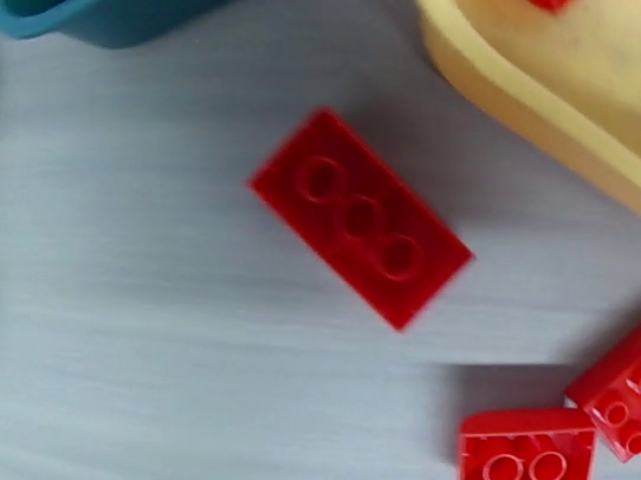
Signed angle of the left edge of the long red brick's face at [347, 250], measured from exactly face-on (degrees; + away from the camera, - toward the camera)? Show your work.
Normal (right, down, forward): x=-0.09, y=0.01, z=-1.00
Result: 2
